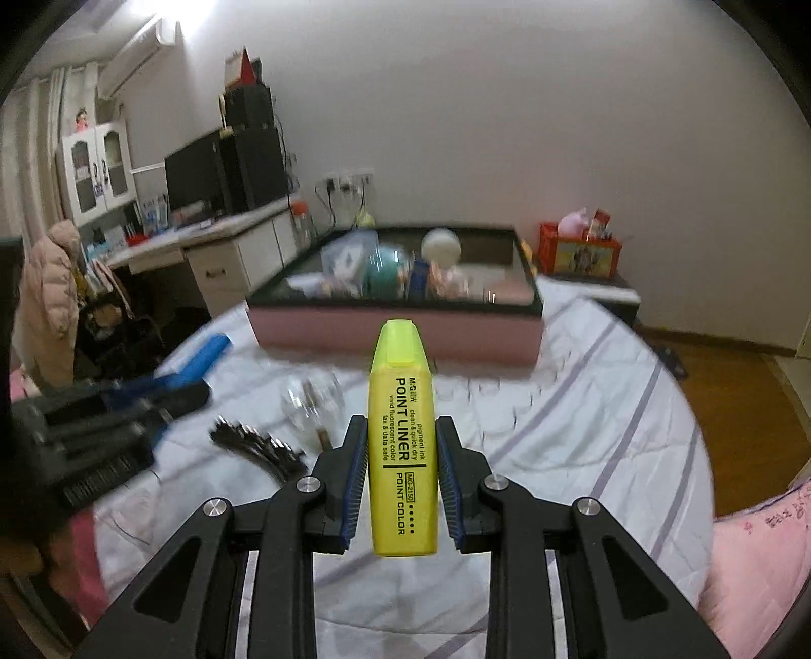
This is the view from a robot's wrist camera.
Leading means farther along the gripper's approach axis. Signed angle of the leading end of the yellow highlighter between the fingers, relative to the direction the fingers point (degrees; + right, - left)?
-2

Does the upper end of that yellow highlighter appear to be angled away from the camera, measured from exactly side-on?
yes

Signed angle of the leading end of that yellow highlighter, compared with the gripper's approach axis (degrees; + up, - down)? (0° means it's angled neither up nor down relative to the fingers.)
36

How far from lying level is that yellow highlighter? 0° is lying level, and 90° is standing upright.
14°

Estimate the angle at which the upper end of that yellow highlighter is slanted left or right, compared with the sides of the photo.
2° left

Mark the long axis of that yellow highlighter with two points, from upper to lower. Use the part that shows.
x=399, y=319 and x=406, y=556

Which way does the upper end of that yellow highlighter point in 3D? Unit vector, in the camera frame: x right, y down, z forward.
[-0.04, -0.74, 0.67]

